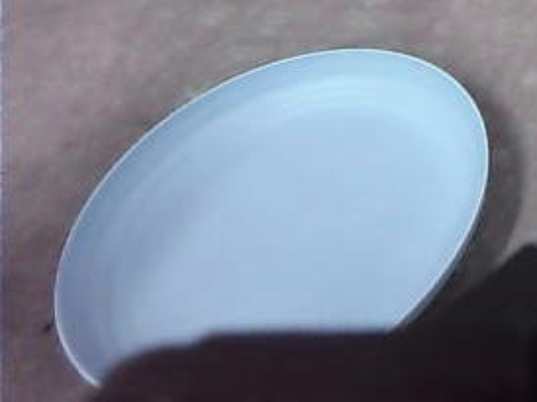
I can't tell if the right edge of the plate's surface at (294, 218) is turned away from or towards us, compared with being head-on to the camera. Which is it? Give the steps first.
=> Normal (right, down, forward): [-0.40, -0.58, -0.71]
Result: towards
